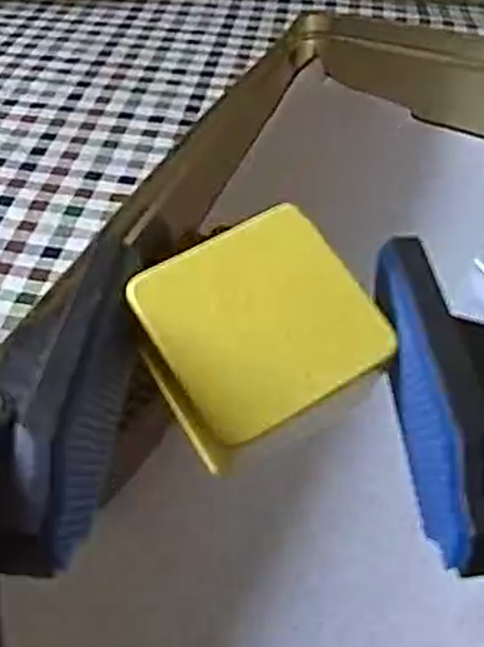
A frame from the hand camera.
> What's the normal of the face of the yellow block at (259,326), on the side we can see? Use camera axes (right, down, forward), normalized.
[-0.02, -0.39, -0.92]
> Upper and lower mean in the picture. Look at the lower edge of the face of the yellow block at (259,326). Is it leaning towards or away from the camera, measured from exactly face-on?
towards
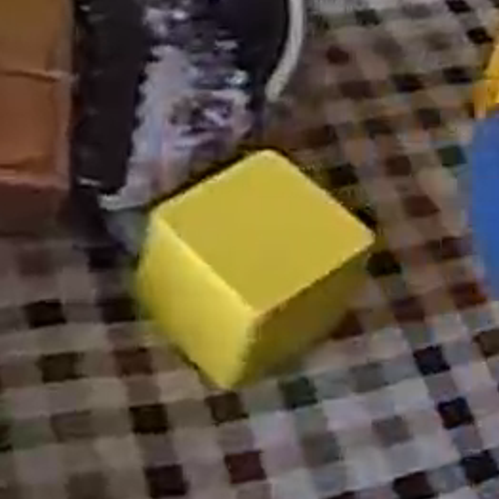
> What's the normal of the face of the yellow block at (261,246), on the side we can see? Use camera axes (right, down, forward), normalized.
[0.19, -0.61, -0.77]
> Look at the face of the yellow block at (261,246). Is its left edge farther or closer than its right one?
closer
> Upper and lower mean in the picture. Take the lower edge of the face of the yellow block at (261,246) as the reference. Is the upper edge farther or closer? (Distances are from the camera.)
farther
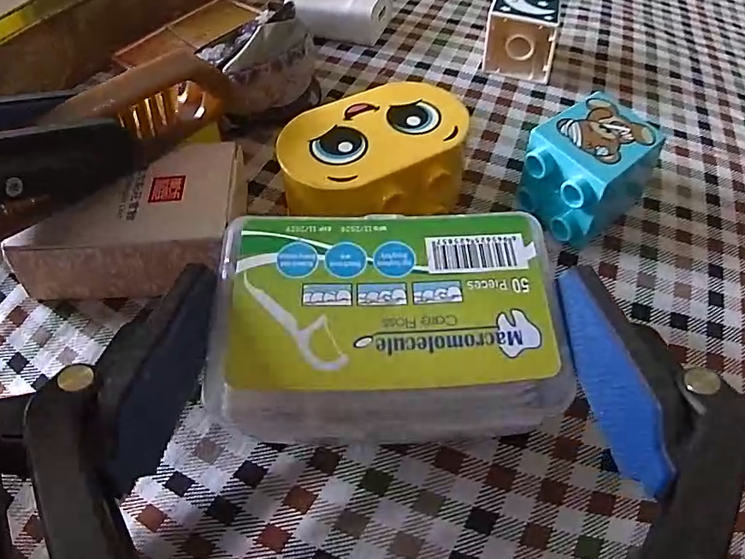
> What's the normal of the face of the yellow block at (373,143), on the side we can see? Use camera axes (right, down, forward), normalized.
[-0.02, -0.55, -0.84]
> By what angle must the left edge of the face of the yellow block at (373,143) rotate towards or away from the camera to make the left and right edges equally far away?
turn it 1° towards the camera
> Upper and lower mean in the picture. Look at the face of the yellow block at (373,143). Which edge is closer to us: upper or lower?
lower
